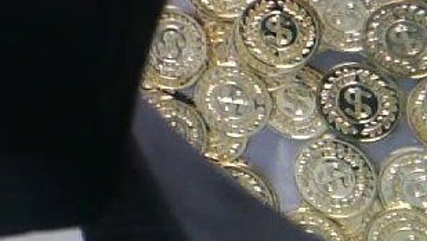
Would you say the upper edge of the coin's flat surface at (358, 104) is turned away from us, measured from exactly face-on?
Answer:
No
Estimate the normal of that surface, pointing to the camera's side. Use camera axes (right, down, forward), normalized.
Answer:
(-0.16, 0.18, -0.97)
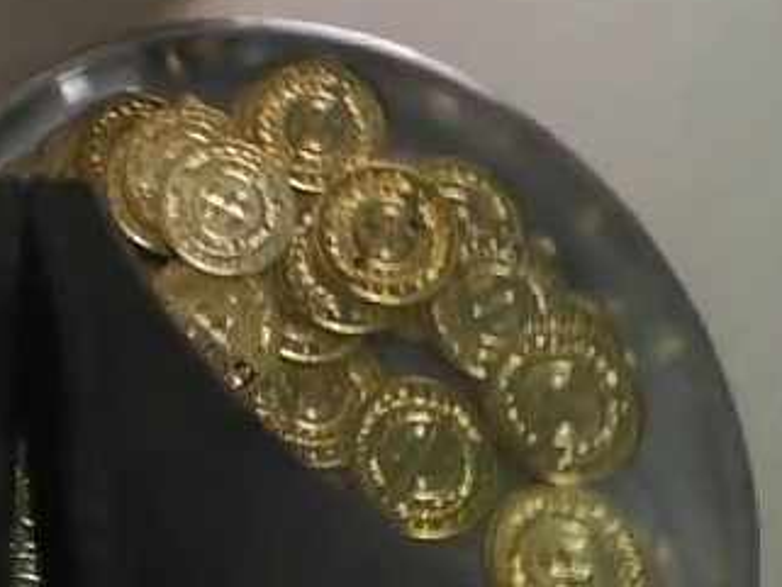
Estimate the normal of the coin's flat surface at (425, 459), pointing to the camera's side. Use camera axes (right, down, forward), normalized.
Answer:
(0.19, -0.18, -0.97)
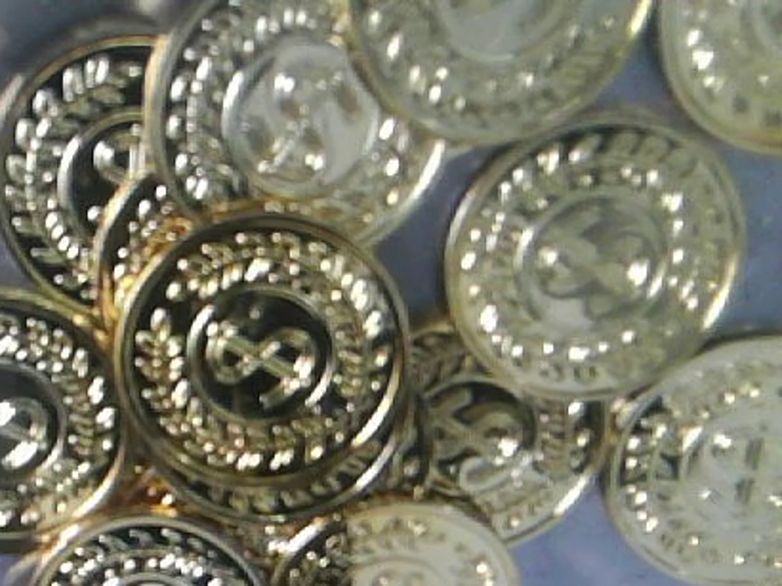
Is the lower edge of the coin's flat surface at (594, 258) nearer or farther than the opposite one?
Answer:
Farther
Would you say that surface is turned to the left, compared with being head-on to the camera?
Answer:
No
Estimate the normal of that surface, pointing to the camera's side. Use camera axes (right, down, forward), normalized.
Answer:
(0.17, 0.21, -0.96)
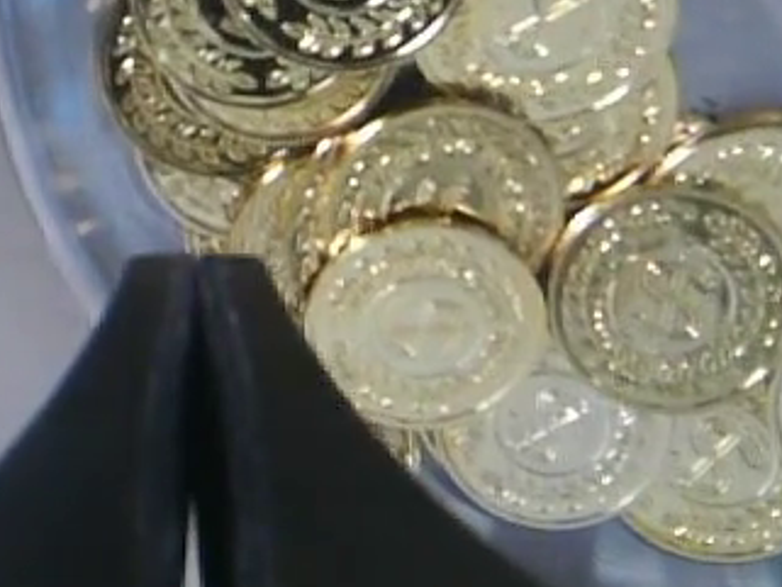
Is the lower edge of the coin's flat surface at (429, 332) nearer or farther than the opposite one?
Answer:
Farther
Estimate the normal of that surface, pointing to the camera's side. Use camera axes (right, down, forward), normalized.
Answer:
(0.08, 0.44, -0.90)
